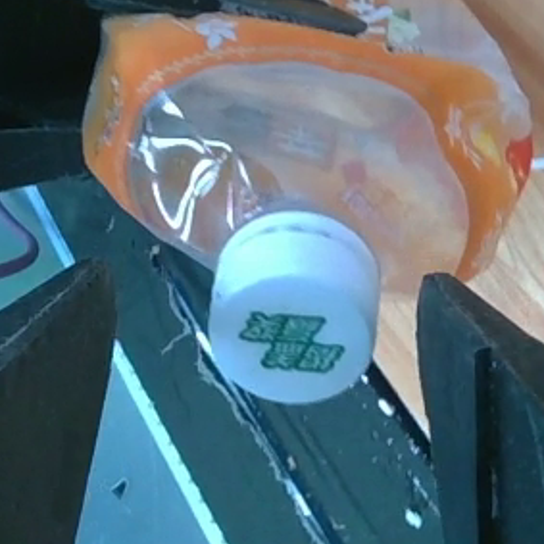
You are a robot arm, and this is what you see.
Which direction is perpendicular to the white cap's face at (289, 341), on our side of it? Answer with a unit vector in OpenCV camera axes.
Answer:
[-0.07, 0.50, -0.87]
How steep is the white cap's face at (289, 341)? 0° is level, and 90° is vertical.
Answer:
45 degrees
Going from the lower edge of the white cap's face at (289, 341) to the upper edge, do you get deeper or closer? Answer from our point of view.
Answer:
closer
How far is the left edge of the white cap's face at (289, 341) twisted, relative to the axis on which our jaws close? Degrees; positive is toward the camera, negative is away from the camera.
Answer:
-2
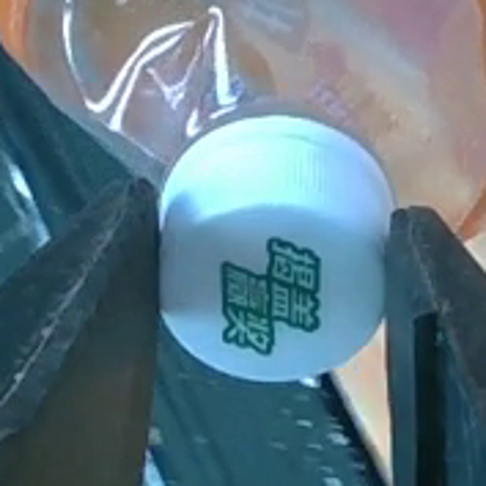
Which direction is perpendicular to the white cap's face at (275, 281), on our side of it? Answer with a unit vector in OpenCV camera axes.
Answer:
[-0.08, 0.42, -0.90]
